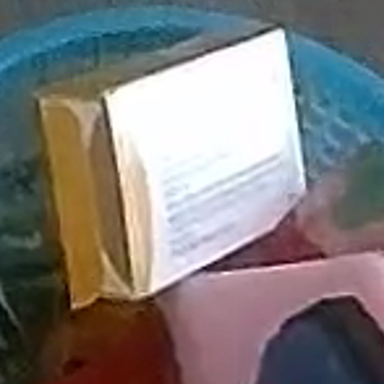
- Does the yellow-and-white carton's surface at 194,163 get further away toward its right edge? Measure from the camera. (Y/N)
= Y
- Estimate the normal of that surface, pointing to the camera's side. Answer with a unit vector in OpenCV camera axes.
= [0.76, 0.03, -0.65]
